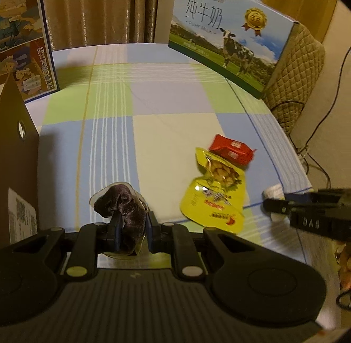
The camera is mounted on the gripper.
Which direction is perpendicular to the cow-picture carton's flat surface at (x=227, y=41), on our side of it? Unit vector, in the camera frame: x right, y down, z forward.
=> [-0.65, 0.57, -0.51]
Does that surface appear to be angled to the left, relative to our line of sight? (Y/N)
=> Y
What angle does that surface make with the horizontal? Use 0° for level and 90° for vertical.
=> 90°
